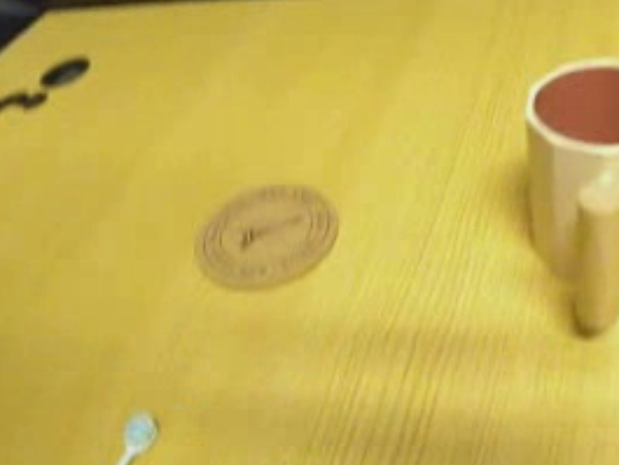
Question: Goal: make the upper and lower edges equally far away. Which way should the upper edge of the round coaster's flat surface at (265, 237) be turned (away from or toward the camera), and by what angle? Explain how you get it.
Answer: Normal (right, down, forward): (-0.28, -0.68, -0.68)
Result: Turn it 45 degrees toward the camera.

